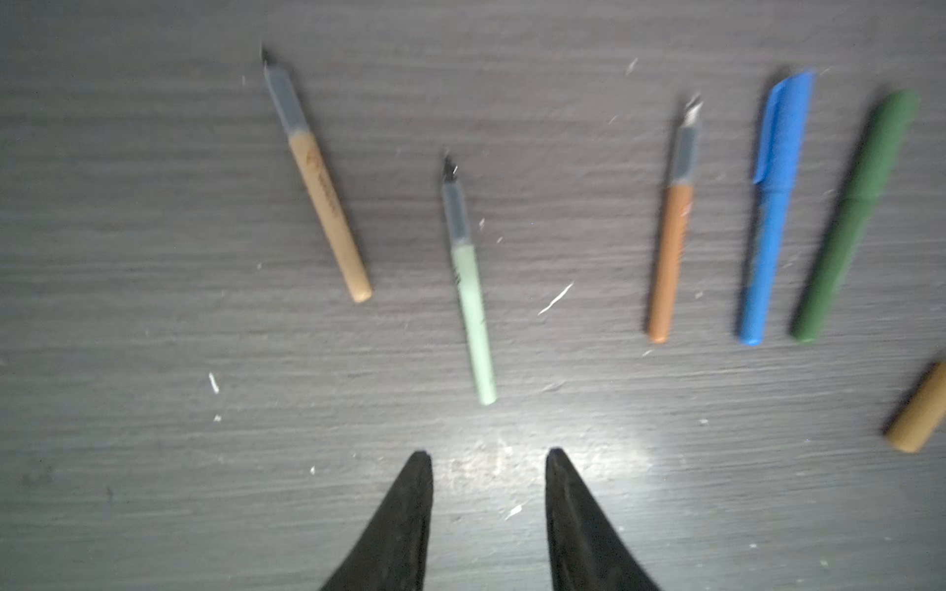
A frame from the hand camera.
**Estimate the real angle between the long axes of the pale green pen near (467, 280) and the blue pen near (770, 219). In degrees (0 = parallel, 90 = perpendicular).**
16 deg

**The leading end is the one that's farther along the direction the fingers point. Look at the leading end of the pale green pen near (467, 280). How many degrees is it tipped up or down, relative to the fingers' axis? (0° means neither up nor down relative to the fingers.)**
68 deg up

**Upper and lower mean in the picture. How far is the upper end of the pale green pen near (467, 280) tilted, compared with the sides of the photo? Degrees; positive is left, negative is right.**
10

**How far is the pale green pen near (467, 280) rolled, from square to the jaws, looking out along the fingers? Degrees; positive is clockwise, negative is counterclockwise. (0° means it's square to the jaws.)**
-11

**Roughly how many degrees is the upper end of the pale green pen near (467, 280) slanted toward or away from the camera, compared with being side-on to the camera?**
5 deg toward the camera

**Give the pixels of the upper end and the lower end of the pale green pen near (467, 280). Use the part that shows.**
(445, 155) and (489, 404)

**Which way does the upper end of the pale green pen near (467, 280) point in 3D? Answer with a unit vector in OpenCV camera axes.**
x=-0.19, y=-0.98, z=-0.11

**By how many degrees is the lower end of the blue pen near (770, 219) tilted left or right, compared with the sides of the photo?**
9 deg left

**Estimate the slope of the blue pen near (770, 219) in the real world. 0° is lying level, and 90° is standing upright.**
1 deg

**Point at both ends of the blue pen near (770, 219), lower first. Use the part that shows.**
(750, 346) and (792, 74)

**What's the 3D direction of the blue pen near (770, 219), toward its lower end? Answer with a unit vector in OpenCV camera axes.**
x=-0.09, y=0.99, z=0.13

